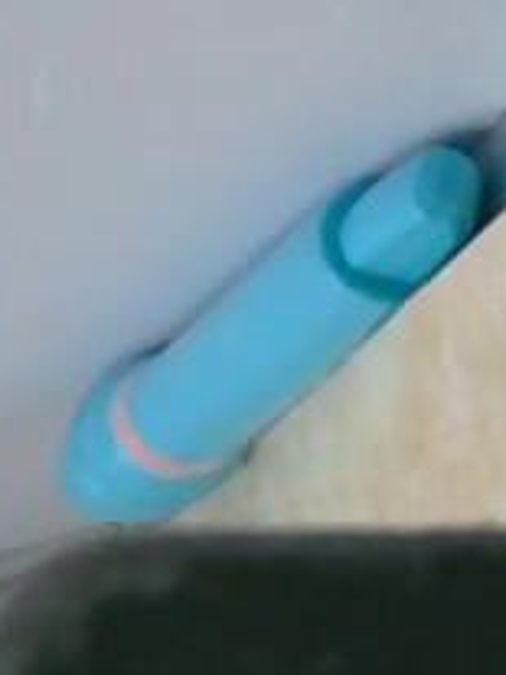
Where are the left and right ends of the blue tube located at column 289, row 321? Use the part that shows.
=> column 78, row 509 and column 470, row 159
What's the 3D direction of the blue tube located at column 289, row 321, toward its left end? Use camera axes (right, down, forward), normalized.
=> [-0.31, 0.33, 0.89]
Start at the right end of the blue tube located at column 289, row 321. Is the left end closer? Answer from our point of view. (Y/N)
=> N
